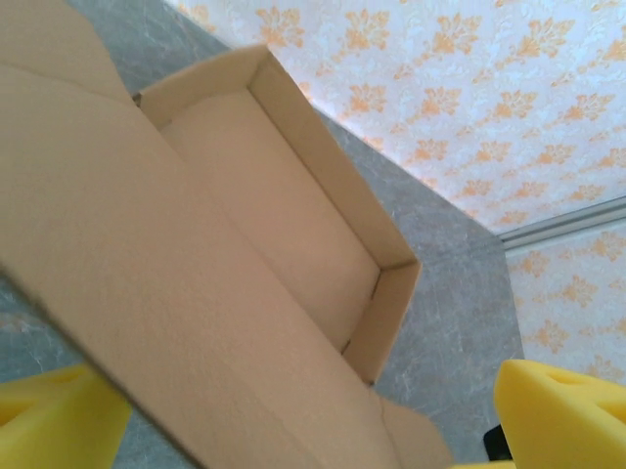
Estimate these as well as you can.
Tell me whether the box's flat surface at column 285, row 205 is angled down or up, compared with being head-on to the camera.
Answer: up
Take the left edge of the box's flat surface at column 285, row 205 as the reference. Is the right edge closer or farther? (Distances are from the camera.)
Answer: farther
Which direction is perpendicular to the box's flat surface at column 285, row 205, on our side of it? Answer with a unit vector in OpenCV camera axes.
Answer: (0.68, -0.32, -0.66)
